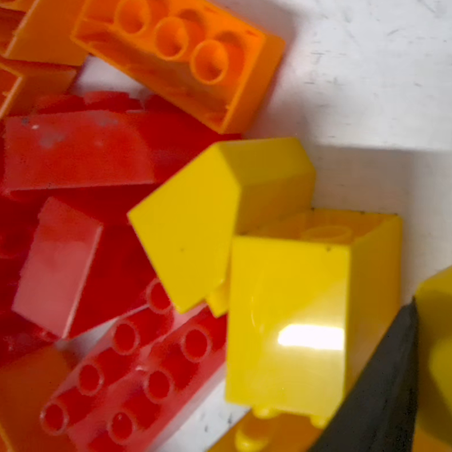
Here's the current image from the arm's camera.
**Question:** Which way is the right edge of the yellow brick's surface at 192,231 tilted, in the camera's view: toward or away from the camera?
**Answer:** toward

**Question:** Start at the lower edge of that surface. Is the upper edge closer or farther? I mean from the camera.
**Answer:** closer

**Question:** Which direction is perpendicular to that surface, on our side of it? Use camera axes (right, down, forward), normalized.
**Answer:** (-0.67, 0.20, -0.72)

